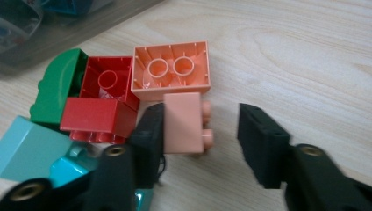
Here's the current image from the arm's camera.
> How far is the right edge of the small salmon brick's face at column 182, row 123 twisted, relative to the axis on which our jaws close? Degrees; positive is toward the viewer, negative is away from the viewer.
4
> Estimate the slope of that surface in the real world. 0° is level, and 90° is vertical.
3 degrees
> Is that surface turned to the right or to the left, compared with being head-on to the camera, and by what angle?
to the left by 4 degrees
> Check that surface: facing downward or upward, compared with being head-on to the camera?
upward
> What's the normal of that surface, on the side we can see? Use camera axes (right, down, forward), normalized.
x=-0.06, y=-0.26, z=-0.96
